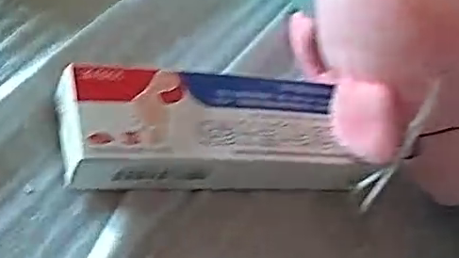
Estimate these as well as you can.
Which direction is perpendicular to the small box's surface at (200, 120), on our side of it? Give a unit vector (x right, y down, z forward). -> (0.42, -0.47, -0.77)
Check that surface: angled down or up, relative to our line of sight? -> Up
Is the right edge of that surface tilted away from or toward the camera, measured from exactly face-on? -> Away from the camera
